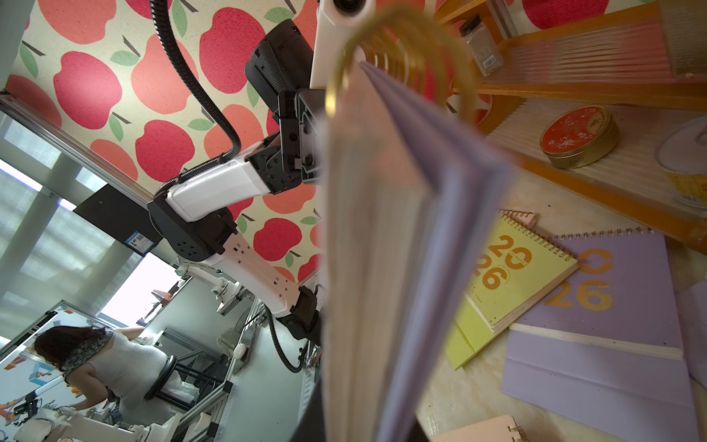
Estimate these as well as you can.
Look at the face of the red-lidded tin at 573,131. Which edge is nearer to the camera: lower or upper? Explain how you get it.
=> Normal (right, down, forward): [-0.72, -0.57, -0.40]
Result: lower
